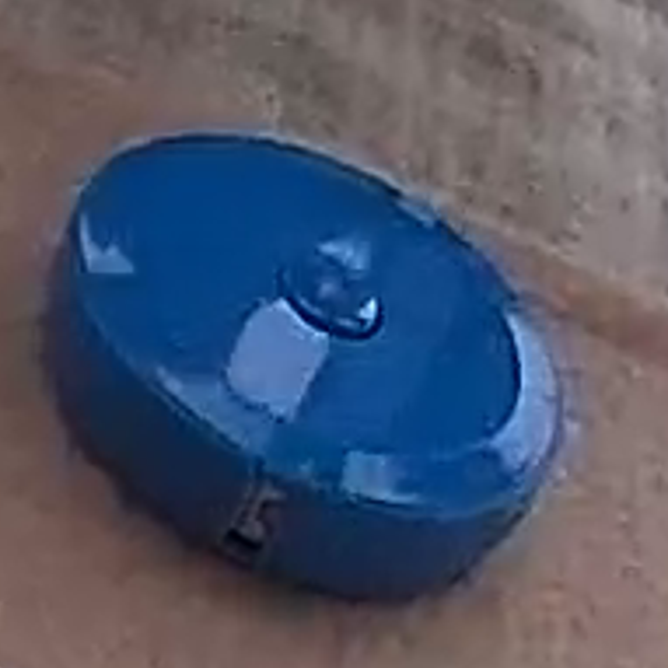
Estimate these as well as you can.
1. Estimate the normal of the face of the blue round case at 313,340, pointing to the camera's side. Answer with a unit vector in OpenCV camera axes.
[0.34, -0.70, -0.63]
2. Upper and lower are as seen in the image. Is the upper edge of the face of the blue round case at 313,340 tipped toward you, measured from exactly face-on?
Nope.
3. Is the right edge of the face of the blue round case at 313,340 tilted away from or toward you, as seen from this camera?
Away from me.
